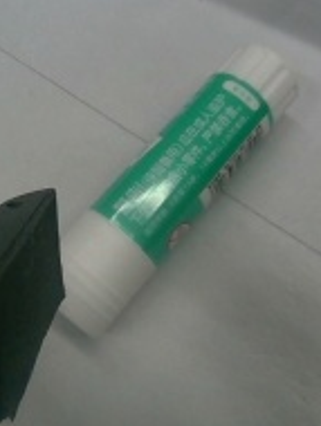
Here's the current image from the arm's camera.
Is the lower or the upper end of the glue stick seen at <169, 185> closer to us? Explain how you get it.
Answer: Ends: upper <278, 56>; lower <61, 313>
Axis, lower to upper (right, down, forward): [0.63, -0.75, 0.20]
Result: Lower.
